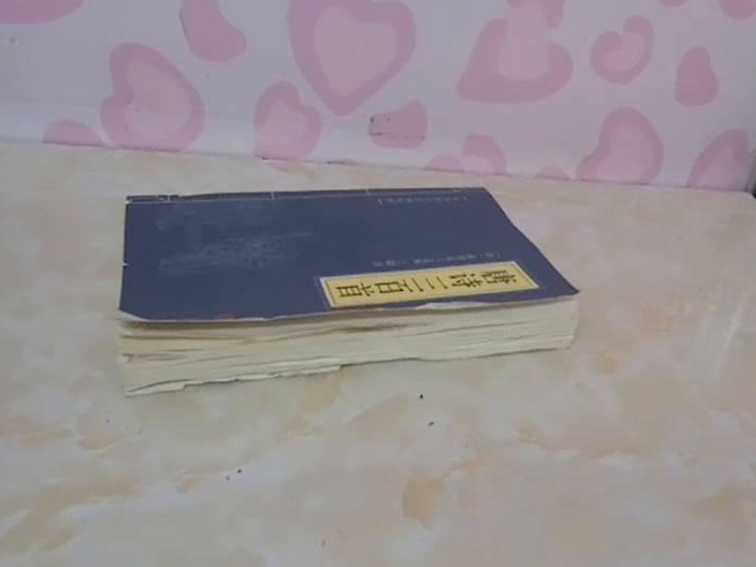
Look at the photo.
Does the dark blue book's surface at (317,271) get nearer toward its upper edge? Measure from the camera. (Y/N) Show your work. Normal (right, down, forward): x=0.02, y=-0.88, z=-0.48
Result: N
